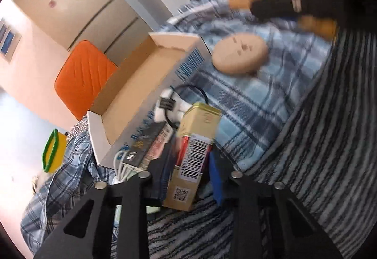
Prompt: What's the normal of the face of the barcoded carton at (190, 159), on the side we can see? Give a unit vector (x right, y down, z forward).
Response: x=0.13, y=-0.05, z=-0.99

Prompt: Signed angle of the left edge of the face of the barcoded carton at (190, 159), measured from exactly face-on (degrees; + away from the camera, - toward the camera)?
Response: -9

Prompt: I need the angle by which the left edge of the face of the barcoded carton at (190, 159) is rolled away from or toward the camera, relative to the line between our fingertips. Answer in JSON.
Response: {"direction": "toward", "degrees": 7}

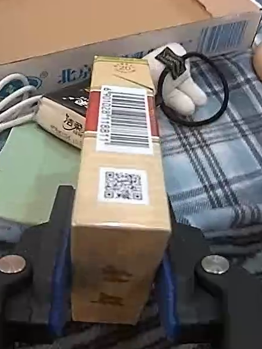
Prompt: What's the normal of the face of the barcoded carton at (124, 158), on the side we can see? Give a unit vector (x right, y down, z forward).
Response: x=0.12, y=-0.71, z=-0.70

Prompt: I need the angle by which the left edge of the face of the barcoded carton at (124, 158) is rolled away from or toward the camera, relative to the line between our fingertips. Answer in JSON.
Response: {"direction": "toward", "degrees": 4}

